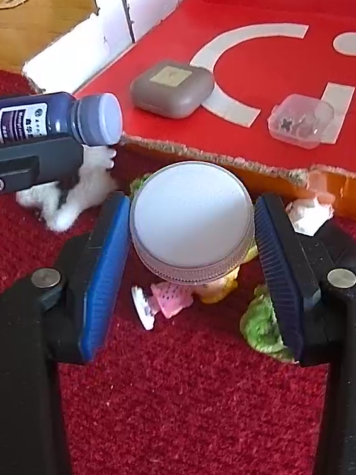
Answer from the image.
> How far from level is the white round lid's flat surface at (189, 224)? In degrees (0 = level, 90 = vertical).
7°
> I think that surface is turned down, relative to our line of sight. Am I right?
nope
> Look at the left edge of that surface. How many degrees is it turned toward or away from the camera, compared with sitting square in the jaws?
8° away from the camera
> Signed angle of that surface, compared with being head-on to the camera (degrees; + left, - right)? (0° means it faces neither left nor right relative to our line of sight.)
8
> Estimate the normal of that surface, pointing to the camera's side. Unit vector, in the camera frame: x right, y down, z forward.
(-0.16, -0.38, -0.91)
